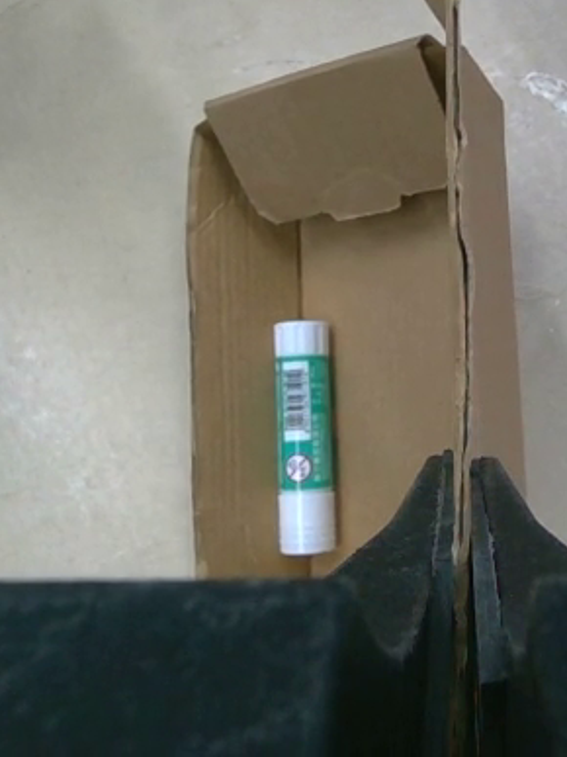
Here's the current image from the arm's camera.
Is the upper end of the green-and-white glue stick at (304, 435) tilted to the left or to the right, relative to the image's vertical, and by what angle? left by 3 degrees
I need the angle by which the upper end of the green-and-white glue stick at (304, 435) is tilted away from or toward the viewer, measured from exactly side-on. 0 degrees
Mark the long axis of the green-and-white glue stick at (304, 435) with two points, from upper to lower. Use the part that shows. (298, 319) and (310, 554)
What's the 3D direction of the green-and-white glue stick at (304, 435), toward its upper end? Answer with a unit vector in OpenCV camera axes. x=-0.05, y=-1.00, z=0.07
